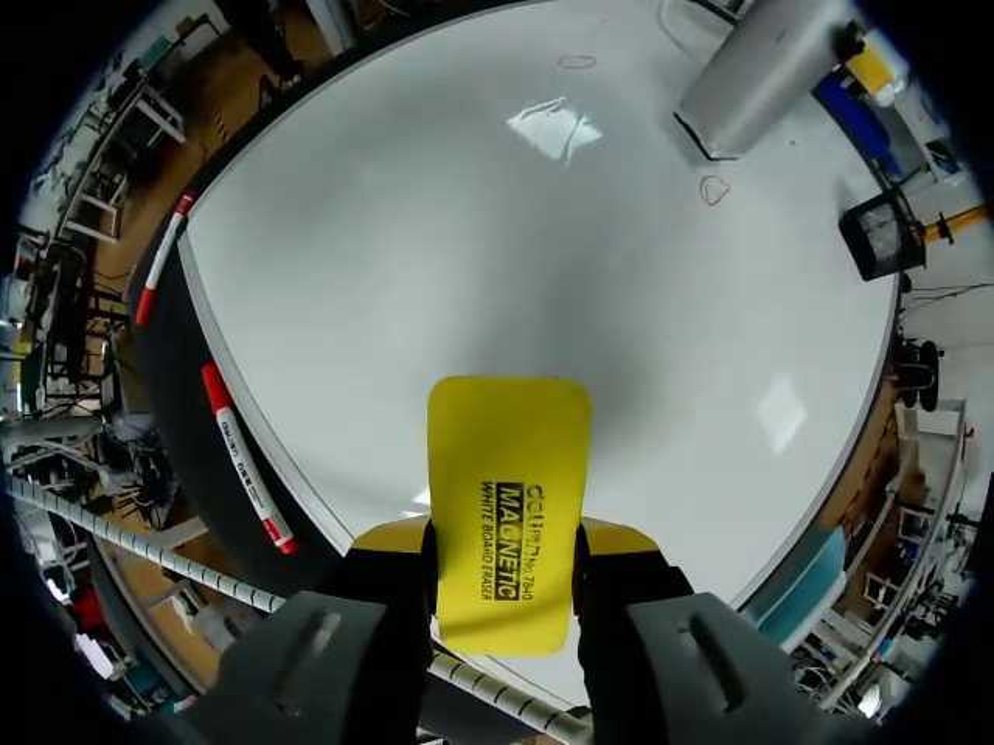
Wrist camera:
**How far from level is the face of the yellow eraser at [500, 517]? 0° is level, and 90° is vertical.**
2°

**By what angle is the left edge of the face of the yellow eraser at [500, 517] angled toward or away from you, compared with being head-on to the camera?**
3° away

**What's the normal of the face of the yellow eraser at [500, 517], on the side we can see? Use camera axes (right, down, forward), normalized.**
[-0.06, -0.04, -1.00]

